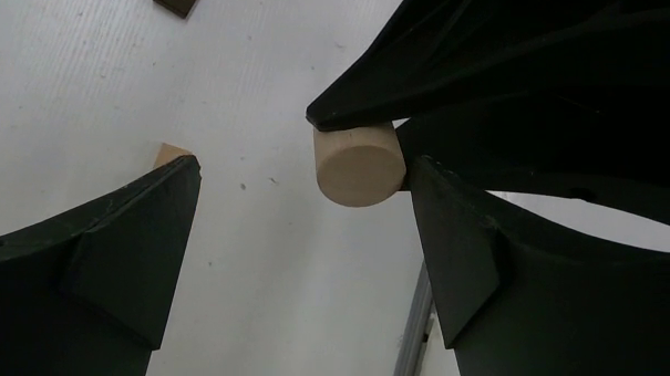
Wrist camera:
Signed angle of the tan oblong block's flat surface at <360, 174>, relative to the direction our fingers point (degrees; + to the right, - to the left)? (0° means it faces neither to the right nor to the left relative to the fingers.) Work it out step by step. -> Normal (right, down, forward): (0.06, 0.70, -0.71)
Fingers: (-0.02, -0.87, 0.50)
Result: 2
